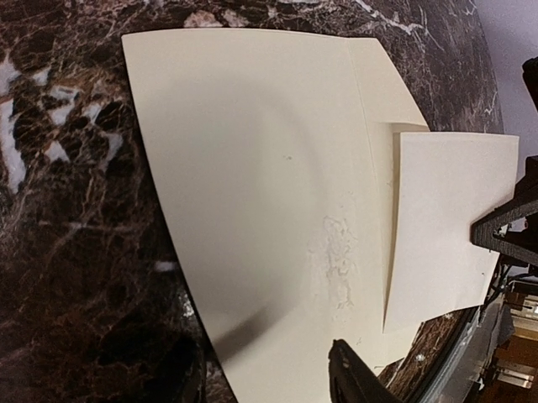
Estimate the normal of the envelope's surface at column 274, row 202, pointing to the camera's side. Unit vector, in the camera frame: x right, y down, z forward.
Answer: x=0.56, y=0.05, z=-0.82
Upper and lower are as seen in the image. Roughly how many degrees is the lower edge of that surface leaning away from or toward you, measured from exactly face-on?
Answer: 4 degrees away.
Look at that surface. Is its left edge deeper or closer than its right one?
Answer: Closer.
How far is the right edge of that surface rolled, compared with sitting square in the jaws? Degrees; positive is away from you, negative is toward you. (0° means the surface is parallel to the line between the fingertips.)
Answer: 34
